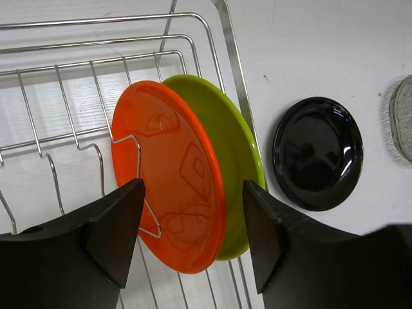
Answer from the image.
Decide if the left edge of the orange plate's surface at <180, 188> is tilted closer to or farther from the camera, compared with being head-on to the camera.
farther
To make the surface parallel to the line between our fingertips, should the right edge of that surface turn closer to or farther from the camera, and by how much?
turn it farther from the camera by 47°
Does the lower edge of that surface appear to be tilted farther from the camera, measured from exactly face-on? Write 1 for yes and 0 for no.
1
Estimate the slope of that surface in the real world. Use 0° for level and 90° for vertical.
68°
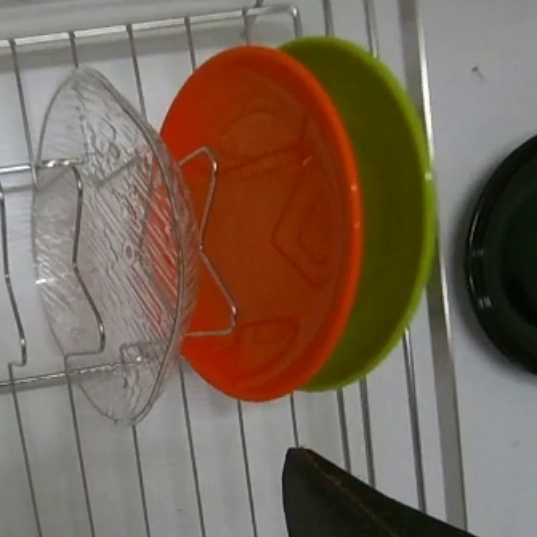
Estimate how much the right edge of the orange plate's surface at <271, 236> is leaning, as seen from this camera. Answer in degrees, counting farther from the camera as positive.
-51
